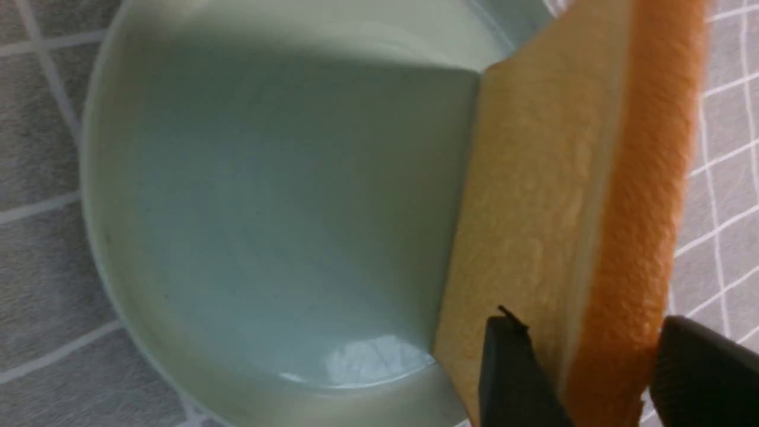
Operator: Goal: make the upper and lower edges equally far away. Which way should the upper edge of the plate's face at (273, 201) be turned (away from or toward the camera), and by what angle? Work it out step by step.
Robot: Normal (right, down, forward): [0.50, 0.11, -0.86]
Result: Turn it away from the camera by 6°
